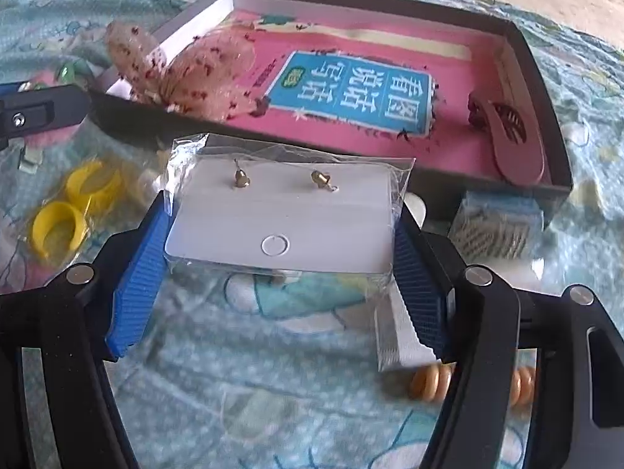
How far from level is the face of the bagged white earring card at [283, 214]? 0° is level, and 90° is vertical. 10°
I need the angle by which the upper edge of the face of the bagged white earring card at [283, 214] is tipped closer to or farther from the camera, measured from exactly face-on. 28° farther
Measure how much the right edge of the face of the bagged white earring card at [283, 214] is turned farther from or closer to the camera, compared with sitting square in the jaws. 6° closer
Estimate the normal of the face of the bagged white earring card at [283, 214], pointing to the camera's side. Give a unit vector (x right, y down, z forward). [-0.02, -0.42, -0.91]
